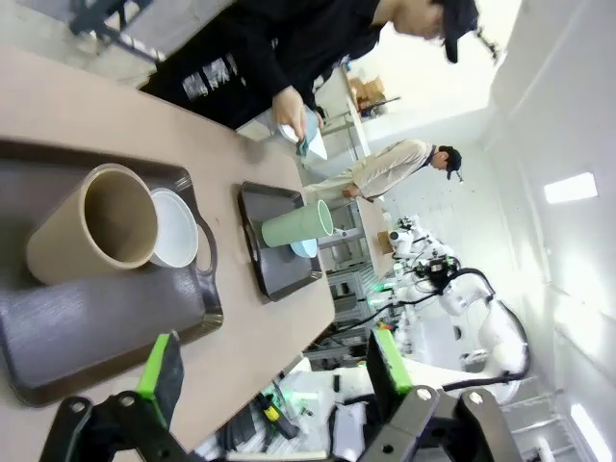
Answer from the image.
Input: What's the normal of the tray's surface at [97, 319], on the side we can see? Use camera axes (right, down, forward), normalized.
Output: (0.91, -0.25, -0.33)
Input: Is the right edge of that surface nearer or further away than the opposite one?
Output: further away
